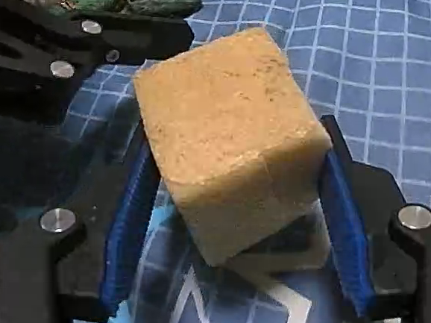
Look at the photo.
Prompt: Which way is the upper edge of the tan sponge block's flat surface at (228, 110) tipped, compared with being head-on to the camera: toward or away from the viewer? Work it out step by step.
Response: Normal (right, down, forward): x=-0.14, y=-0.55, z=-0.82
Result: away

